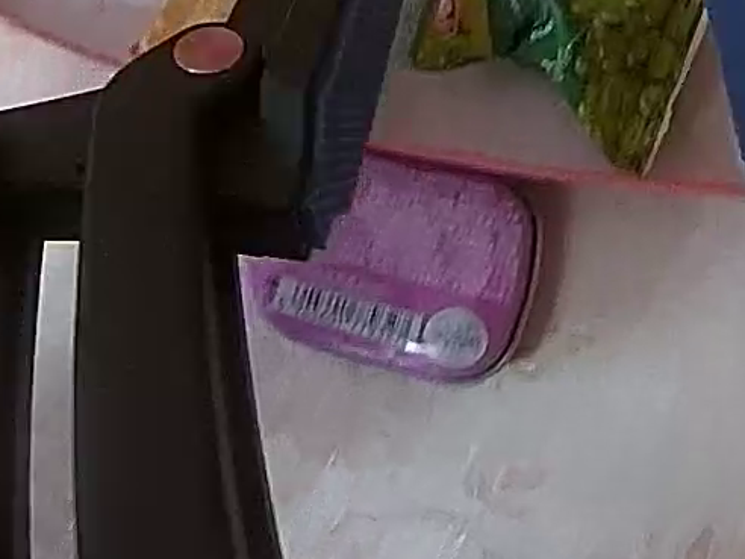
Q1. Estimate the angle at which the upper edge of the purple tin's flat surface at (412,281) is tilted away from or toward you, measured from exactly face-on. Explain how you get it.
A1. Normal (right, down, forward): [-0.31, -0.11, -0.95]
Result: 6 degrees away.

